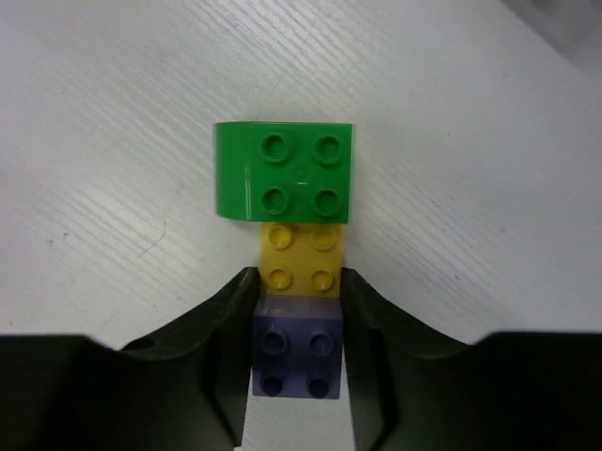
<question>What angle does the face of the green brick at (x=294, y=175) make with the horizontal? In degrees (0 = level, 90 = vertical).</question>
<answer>1°</answer>
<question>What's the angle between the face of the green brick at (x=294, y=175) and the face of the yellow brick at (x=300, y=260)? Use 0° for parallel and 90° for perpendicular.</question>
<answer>1°</answer>
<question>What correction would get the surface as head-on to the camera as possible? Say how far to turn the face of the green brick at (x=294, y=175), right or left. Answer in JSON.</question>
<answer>{"turn": "right", "degrees": 3}</answer>
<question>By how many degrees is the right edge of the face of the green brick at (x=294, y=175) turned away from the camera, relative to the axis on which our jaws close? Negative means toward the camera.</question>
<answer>-1</answer>
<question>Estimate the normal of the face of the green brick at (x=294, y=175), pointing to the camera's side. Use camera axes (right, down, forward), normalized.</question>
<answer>[-0.03, 0.17, -0.99]</answer>
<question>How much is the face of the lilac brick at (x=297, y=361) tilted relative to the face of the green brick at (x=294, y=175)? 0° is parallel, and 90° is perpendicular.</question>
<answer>3°</answer>
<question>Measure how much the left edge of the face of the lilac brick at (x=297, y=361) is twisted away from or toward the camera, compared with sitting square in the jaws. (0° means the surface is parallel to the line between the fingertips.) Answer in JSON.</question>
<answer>{"direction": "toward", "degrees": 1}</answer>
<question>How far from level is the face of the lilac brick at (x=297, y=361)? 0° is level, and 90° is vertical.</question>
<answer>4°</answer>
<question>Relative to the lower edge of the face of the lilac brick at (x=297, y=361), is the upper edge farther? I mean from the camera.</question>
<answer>no</answer>
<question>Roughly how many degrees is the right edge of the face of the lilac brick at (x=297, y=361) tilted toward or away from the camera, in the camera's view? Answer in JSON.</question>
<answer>{"direction": "none", "degrees": 0}</answer>
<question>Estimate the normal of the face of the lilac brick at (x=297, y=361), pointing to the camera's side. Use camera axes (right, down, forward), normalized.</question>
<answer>[0.00, 0.12, -0.99]</answer>
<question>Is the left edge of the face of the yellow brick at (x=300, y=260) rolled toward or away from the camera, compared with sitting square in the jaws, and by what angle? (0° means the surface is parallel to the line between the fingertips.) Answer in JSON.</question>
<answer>{"direction": "away", "degrees": 1}</answer>
